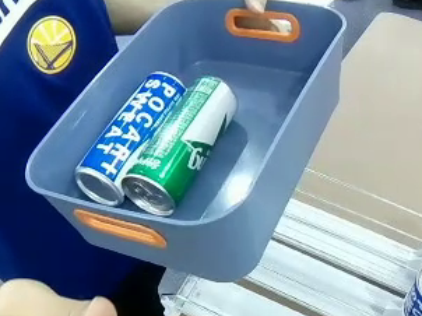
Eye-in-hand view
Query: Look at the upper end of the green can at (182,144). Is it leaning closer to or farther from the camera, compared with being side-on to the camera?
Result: farther from the camera
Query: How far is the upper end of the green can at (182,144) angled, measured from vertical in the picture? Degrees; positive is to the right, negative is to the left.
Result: 34
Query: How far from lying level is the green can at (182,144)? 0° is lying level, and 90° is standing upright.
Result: 1°
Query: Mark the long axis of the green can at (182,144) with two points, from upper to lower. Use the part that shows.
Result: (224,82) and (141,208)
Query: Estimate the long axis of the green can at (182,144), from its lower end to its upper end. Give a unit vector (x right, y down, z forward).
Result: (0.45, -0.73, 0.51)
